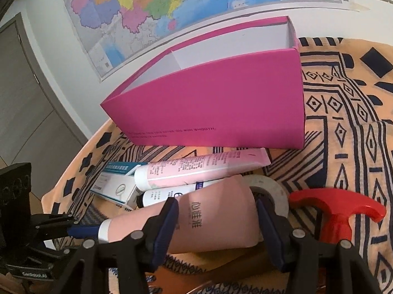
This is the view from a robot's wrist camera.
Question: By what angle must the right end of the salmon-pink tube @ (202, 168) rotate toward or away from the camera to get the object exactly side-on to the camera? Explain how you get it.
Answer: Ends: right (269, 156); left (135, 180)
Axis, left to right (right, down, forward): (0.92, -0.20, -0.33)
Result: turn it 22 degrees away from the camera

